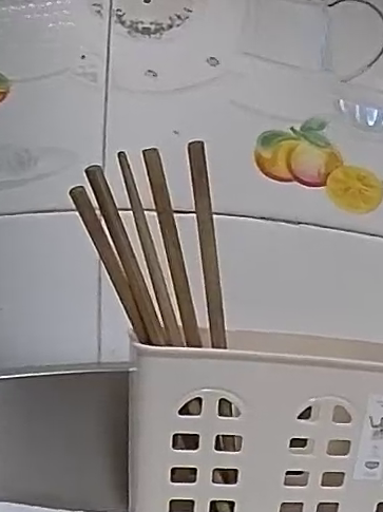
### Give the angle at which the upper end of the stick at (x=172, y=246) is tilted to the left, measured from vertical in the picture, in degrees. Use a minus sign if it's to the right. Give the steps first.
Ends: upper (x=149, y=147); lower (x=194, y=347)
Result: 13

